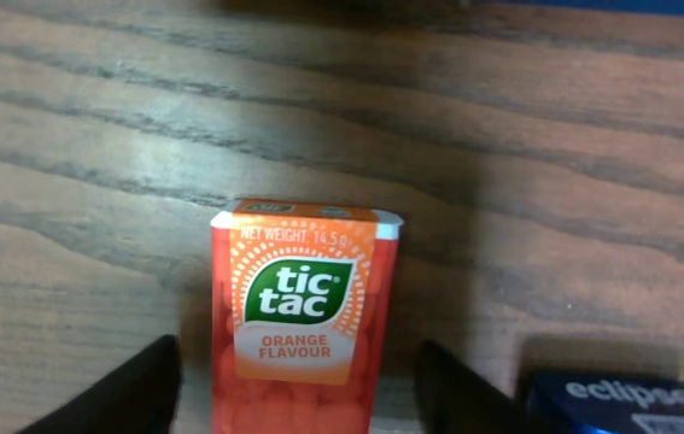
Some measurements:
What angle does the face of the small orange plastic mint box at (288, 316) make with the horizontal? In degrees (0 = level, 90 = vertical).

2 degrees

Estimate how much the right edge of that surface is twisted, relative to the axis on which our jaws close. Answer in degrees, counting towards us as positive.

-3

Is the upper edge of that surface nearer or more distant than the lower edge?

nearer

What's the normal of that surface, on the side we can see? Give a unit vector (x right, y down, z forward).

(0.11, 0.23, -0.97)

